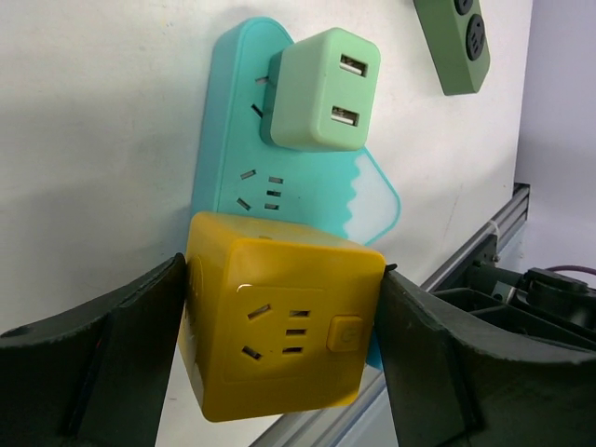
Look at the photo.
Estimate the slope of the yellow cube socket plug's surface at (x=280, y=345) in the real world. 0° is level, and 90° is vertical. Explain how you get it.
Normal (right, down, forward): x=0.44, y=0.16, z=-0.89
Up: x=0.71, y=0.18, z=-0.68
Result: 20 degrees
